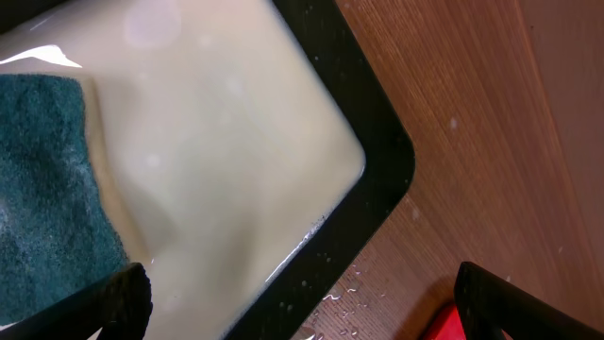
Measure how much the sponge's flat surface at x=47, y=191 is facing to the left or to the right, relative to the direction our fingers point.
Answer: To the right by 42°.
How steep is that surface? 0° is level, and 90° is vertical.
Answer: 9°.
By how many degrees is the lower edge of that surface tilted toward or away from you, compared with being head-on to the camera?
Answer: Away from me by 6°.
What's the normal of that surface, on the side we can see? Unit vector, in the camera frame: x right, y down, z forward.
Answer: x=0.63, y=0.05, z=-0.77
